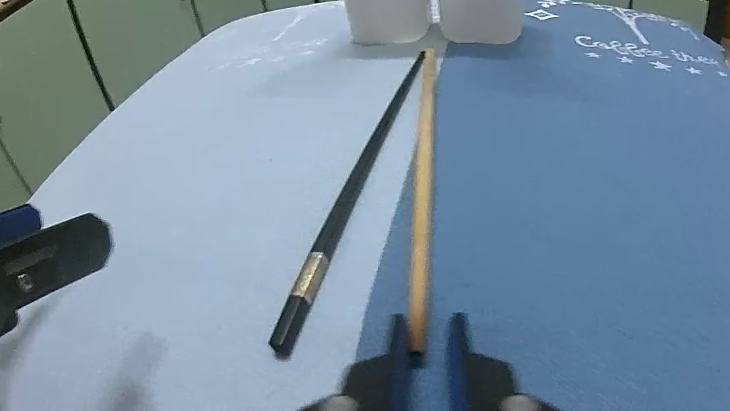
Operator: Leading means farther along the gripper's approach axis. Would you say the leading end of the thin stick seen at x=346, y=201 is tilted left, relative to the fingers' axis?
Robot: no
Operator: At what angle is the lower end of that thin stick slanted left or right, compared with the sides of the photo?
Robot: 26 deg left
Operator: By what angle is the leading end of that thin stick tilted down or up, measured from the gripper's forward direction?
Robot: 31 deg up
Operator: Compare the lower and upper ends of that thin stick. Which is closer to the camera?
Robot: lower
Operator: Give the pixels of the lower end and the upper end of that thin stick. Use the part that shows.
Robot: x=277, y=354 and x=424, y=51
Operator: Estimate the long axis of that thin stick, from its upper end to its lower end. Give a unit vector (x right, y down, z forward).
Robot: [-0.29, 0.67, -0.69]
